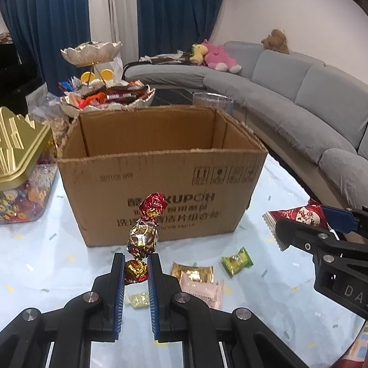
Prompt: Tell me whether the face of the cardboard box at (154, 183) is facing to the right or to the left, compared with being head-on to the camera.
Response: Right

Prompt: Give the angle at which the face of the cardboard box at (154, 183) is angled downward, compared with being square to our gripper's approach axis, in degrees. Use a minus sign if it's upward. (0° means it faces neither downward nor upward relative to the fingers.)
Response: 31

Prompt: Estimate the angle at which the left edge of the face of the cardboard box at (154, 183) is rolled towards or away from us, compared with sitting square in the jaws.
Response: Towards by 4 degrees

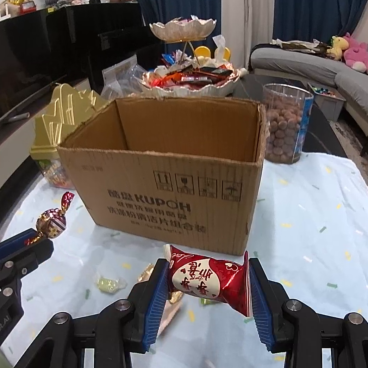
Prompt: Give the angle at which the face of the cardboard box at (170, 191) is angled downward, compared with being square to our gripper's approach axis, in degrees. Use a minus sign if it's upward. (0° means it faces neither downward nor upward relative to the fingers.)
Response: 34

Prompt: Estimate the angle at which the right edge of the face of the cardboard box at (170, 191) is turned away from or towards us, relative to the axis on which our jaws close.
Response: Towards by 14 degrees

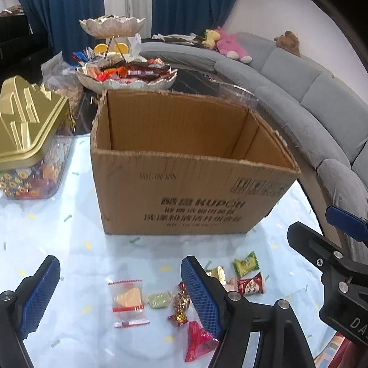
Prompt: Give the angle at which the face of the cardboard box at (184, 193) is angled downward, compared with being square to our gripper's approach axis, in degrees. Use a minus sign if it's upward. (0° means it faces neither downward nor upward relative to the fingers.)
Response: 42

